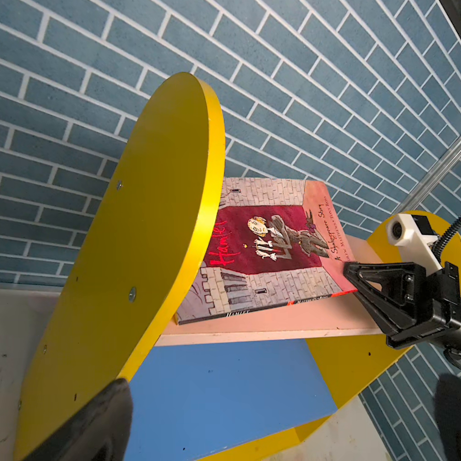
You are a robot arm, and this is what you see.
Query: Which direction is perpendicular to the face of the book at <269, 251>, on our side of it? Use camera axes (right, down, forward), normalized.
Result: (0.25, -0.47, -0.85)
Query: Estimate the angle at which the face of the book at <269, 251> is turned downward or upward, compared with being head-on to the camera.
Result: Up by 27 degrees
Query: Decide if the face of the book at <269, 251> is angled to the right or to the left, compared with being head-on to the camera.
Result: Right
